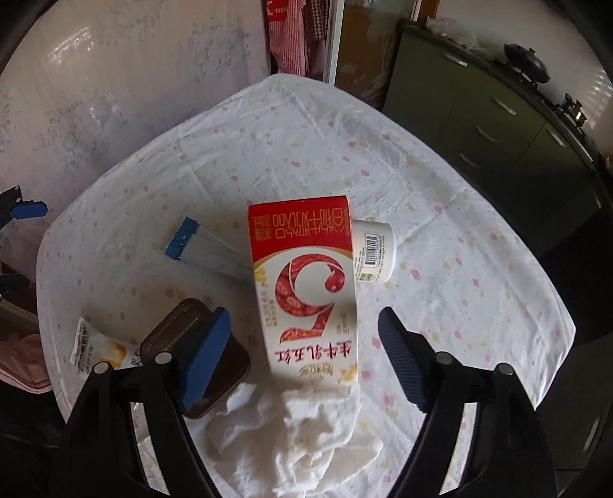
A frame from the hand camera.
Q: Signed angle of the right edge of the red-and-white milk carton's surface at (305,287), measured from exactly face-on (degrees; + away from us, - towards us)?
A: 0
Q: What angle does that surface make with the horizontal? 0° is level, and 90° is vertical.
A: 31 degrees.
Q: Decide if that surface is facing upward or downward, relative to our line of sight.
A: Downward.
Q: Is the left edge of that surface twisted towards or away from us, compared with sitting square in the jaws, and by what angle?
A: 1 degree away from us.
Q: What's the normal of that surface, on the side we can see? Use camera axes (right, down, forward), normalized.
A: x=0.00, y=0.08, z=-1.00
